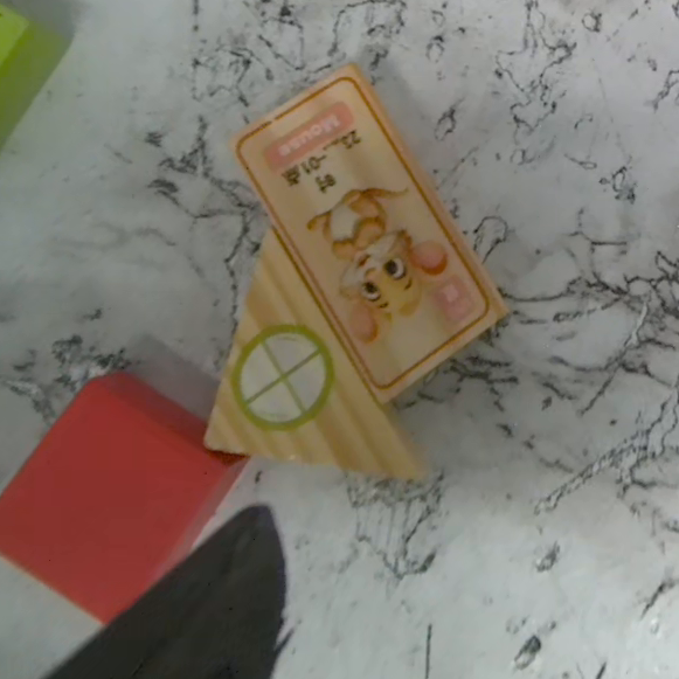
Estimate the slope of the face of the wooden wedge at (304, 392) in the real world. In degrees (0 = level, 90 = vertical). 0 deg
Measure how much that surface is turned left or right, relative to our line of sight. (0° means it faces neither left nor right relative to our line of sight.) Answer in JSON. {"direction": "left", "degrees": 14}
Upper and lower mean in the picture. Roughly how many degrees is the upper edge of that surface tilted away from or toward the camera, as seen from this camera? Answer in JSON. {"direction": "toward", "degrees": 5}
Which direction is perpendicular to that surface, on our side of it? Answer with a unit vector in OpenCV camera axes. (-0.20, 0.04, -0.98)
